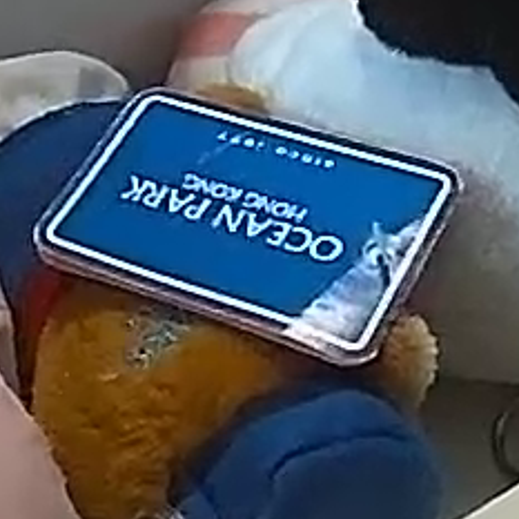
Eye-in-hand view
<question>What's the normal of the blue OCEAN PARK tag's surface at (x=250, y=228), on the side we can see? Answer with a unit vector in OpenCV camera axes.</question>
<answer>(-0.13, -0.59, -0.80)</answer>
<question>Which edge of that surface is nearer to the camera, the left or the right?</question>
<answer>Right</answer>
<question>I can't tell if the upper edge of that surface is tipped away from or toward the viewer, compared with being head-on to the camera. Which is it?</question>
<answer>Away</answer>
